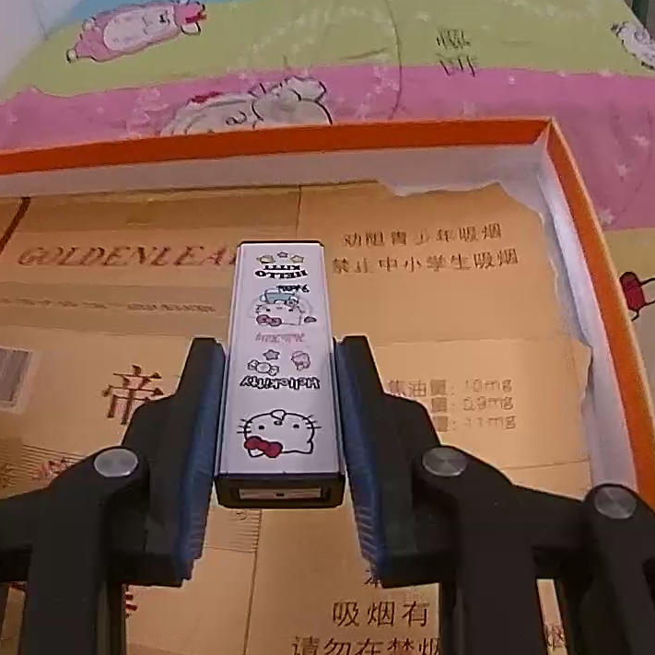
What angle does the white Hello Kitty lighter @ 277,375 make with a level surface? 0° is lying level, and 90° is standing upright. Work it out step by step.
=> Ends: lower 274,508; upper 281,242
Axis, upper to lower (right, down, forward): [0.05, 0.70, -0.71]
Up: [-0.09, -0.56, -0.83]
Result: 11 degrees
